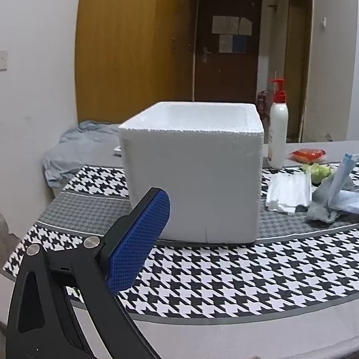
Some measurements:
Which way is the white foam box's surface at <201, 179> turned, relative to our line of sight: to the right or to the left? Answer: left
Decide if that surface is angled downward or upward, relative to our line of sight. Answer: down
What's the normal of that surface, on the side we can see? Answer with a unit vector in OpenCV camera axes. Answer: [-0.21, 0.46, -0.86]
